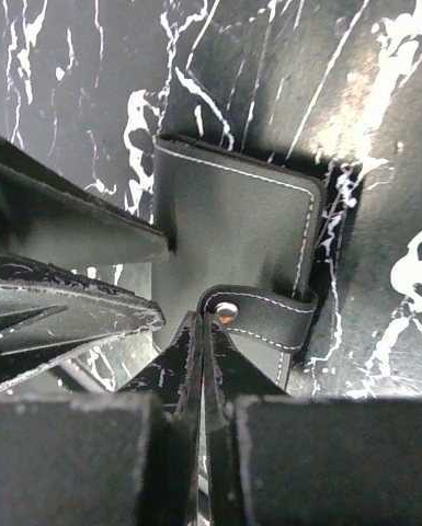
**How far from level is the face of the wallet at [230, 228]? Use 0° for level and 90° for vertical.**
2°

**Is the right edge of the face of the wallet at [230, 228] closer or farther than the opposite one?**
Closer

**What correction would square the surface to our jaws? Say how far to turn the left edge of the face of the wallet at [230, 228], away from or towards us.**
Turn it towards us by 37°

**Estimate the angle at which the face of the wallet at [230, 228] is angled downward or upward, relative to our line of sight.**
Down by 22°

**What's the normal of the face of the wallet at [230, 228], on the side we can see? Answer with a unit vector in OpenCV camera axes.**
(-0.60, 0.37, -0.71)

